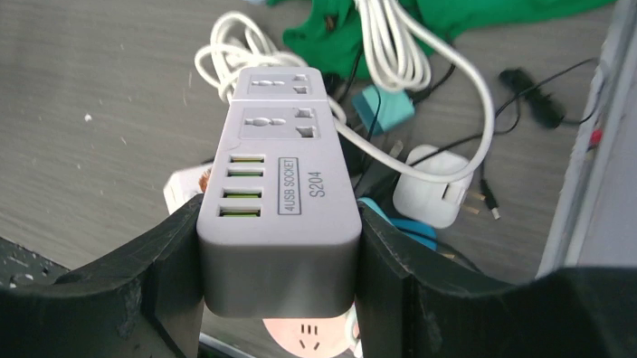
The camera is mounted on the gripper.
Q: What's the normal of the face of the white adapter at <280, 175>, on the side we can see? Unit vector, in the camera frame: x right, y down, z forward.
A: x=0.04, y=-0.83, z=-0.56
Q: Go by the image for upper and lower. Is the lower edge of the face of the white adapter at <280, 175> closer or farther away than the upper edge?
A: closer
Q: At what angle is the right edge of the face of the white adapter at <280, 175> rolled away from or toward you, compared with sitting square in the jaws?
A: 0°
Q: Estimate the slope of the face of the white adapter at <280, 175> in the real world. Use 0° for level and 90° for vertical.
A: 58°
